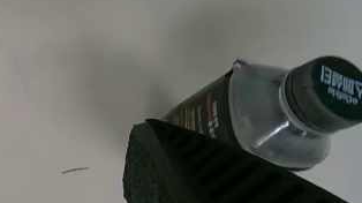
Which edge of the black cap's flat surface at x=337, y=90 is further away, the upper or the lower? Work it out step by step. Normal (right, down, forward): [0.49, -0.31, -0.82]
Result: Upper.
